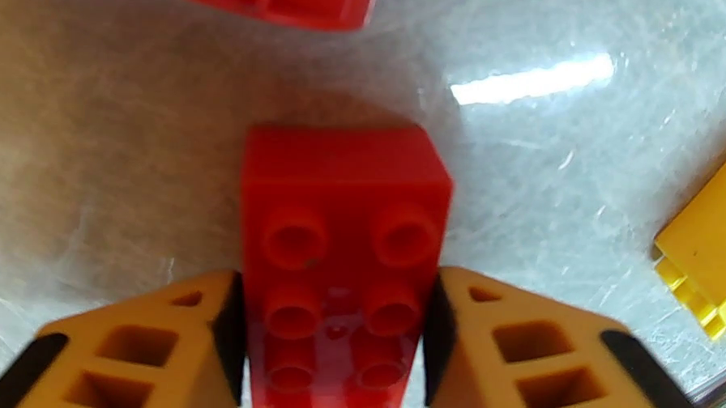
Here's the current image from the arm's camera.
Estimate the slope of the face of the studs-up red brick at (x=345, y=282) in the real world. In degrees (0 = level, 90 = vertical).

5°

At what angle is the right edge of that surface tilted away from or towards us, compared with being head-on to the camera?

8° away

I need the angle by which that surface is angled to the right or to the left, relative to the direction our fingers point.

1° right

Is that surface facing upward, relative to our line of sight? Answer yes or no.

no

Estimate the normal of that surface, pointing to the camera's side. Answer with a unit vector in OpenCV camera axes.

(0.14, 0.48, -0.87)

